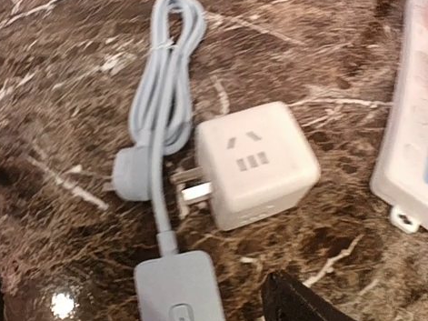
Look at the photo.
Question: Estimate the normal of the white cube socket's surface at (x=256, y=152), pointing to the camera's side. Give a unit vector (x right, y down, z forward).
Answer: [0.07, -0.43, -0.90]

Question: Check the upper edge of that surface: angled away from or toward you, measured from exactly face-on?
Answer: away

